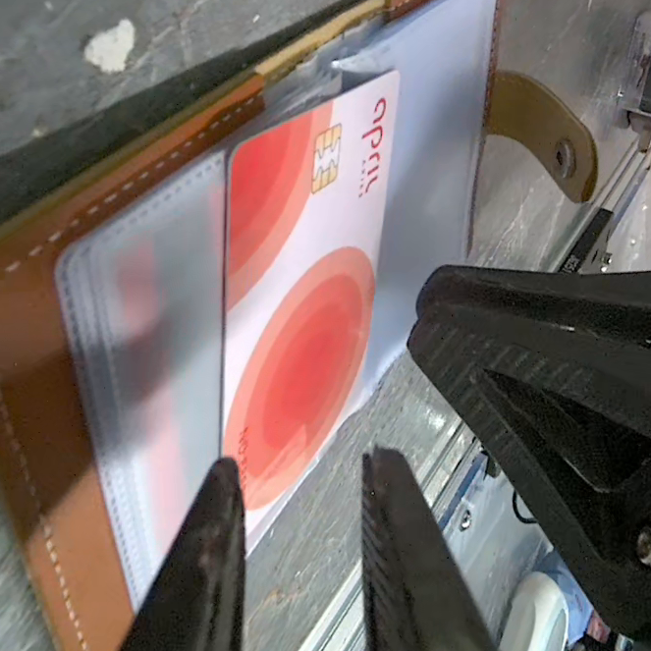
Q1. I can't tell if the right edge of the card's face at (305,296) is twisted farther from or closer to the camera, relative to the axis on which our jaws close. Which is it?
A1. farther from the camera

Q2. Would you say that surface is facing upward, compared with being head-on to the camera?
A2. no

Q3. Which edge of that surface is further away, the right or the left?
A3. the right edge

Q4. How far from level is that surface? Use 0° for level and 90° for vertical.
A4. 1 degree

